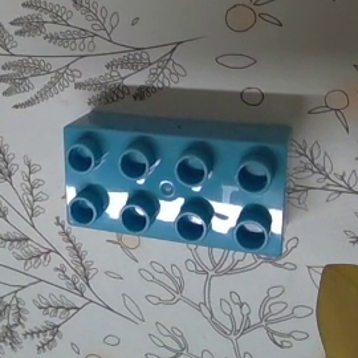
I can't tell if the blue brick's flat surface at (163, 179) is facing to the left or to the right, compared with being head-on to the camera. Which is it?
Left
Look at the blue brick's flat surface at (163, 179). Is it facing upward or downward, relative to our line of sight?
Down
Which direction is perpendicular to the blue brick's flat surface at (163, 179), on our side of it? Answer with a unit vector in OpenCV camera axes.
[-0.26, 0.37, -0.89]
